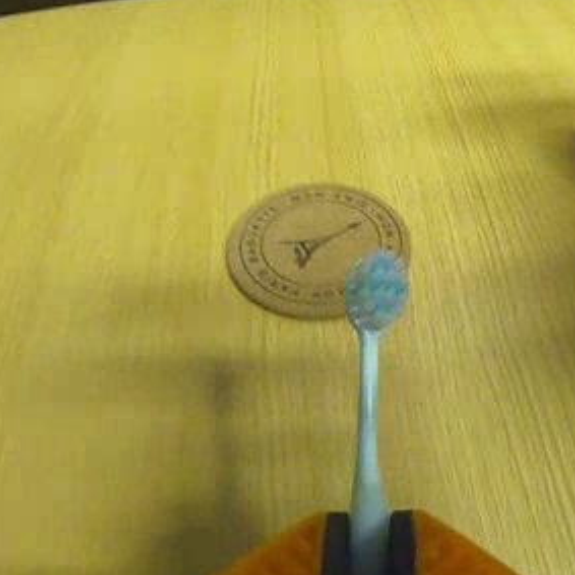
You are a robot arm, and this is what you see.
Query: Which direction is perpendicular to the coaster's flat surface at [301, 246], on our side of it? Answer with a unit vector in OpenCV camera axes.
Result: [-0.08, -0.59, -0.80]
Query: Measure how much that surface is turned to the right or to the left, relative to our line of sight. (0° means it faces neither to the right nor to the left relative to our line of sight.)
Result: To the left by 5 degrees.
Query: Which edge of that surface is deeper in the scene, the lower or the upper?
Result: The upper edge.
